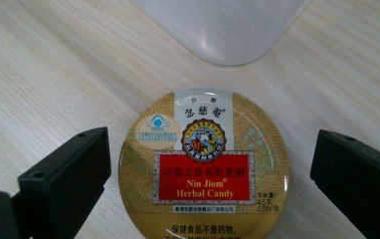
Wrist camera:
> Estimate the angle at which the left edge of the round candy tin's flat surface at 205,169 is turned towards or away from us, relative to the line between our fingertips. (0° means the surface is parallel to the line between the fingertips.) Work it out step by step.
Normal (right, down, forward): x=-0.01, y=-0.17, z=-0.99
Line between the fingertips: x=1.00, y=0.01, z=0.01
Result: 1° away
